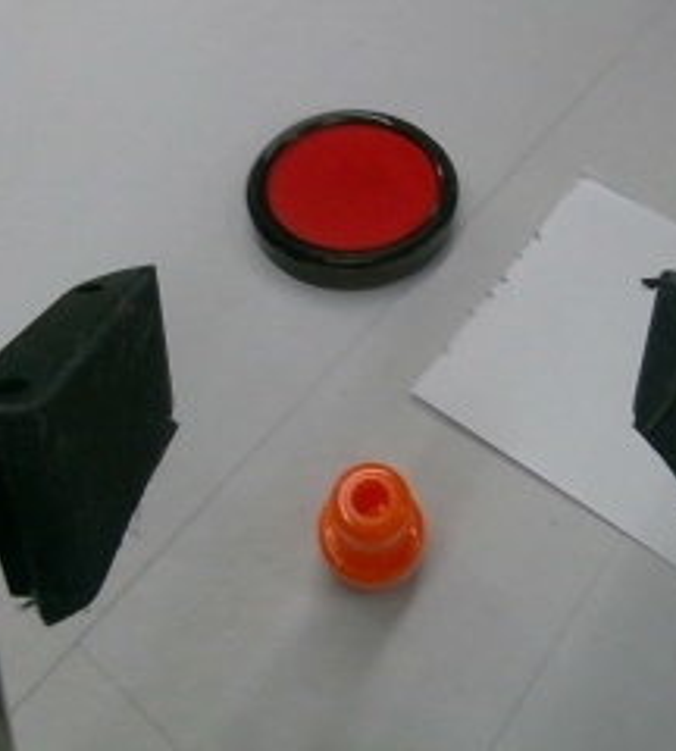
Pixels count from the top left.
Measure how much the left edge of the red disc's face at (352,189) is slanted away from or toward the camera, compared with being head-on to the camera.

1° away from the camera

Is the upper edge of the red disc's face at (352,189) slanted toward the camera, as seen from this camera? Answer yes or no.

no

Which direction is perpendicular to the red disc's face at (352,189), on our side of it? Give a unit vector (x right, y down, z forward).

x=-0.03, y=-0.46, z=-0.88

